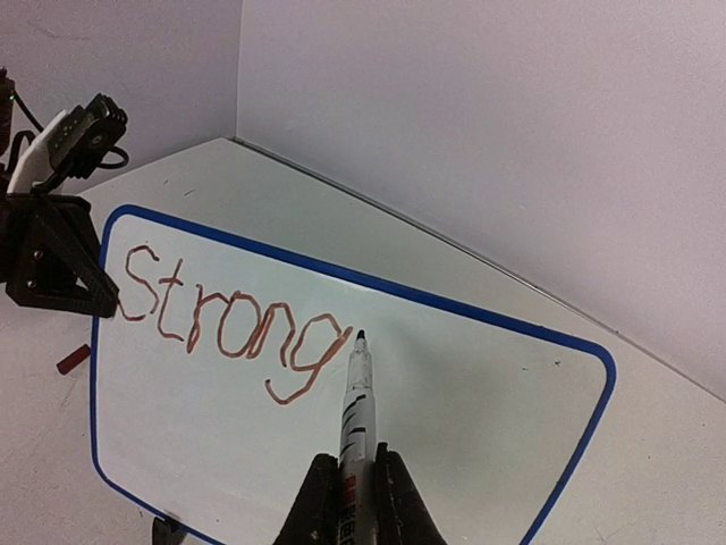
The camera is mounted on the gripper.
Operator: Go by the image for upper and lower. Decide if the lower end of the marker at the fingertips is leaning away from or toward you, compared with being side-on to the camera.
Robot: Toward.
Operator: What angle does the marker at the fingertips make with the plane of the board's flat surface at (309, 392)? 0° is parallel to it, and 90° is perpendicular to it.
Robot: 75°.
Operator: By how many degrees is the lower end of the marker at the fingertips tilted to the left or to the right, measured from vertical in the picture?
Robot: Left by 1°.
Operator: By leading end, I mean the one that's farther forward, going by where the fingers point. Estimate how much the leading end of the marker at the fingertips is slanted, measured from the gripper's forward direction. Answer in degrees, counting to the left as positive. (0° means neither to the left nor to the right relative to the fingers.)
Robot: -1
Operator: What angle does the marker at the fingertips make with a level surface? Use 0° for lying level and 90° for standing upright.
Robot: 20°.
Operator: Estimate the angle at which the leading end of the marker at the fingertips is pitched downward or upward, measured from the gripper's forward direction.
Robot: Down by 7°.
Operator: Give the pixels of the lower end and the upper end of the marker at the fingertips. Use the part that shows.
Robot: (355, 544) and (359, 330)
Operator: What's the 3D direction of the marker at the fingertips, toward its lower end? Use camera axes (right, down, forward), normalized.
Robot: (0.00, 0.33, -0.94)
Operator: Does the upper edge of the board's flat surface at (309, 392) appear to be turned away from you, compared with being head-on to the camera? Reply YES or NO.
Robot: NO
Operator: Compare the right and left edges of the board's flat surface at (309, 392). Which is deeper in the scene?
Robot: Left.
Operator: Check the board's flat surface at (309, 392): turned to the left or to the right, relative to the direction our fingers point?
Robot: Left.
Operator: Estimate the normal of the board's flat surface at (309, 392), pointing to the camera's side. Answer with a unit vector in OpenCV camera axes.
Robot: (-0.13, 0.11, -0.99)
